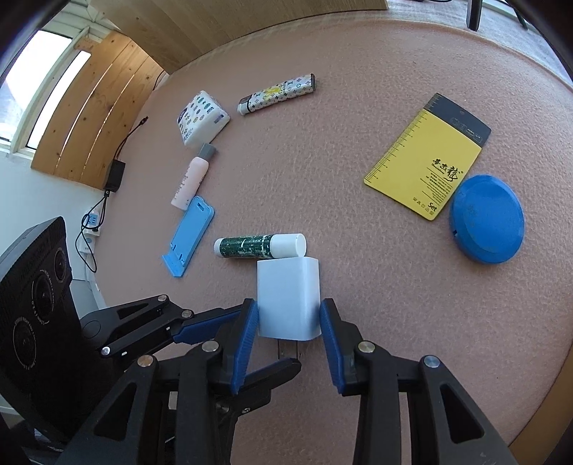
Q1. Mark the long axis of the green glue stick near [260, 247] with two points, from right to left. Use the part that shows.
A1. [306, 244] and [213, 249]

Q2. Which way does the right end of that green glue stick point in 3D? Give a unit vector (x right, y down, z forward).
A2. [0.88, -0.08, -0.48]

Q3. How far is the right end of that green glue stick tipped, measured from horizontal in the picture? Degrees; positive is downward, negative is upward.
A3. -3

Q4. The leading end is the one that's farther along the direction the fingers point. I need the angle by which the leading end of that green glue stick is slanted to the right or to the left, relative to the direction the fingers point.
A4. 63° left

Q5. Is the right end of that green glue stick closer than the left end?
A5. Yes

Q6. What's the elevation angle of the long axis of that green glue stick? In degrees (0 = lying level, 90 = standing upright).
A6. 0°

